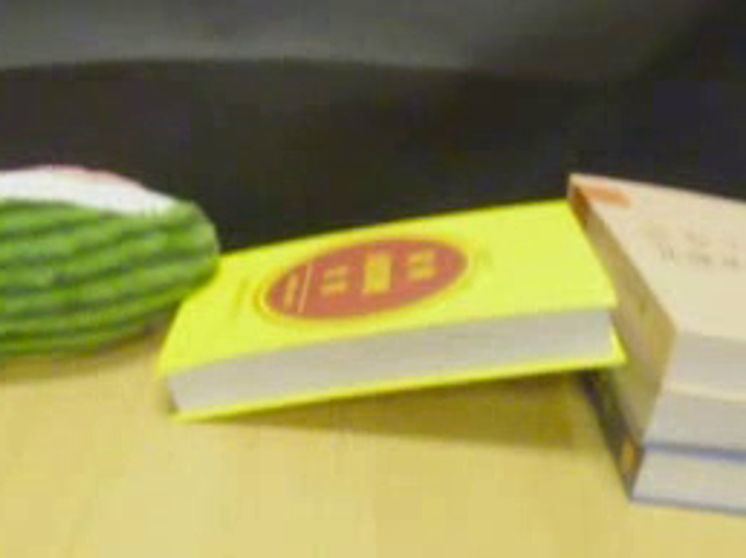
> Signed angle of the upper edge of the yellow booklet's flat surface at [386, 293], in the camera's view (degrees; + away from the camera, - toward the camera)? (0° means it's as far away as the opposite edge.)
64
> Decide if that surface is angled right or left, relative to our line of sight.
Left
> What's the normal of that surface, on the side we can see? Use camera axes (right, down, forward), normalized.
[-0.25, -0.88, -0.41]
